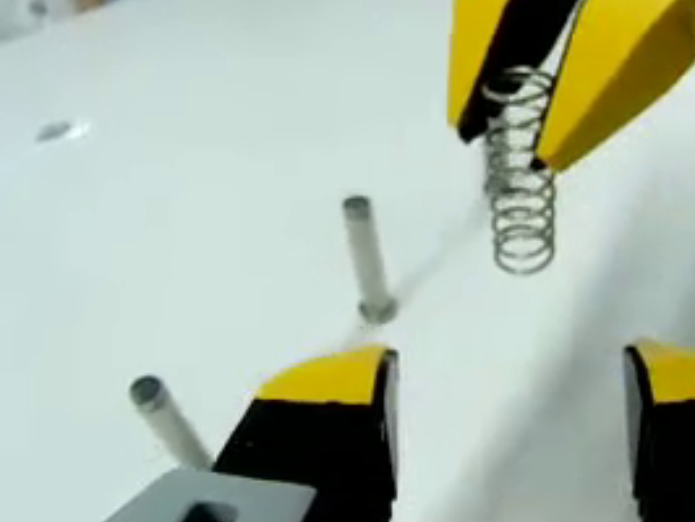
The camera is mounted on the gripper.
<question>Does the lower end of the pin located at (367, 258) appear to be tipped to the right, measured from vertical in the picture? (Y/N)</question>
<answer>Y</answer>
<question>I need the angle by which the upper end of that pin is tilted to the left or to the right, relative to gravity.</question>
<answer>to the left by 1 degree</answer>
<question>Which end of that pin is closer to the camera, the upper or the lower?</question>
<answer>the upper end</answer>
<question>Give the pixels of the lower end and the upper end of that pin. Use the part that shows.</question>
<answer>(381, 322) and (354, 194)</answer>
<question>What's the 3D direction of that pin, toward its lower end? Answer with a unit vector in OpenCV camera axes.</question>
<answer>[0.17, 0.75, 0.64]</answer>
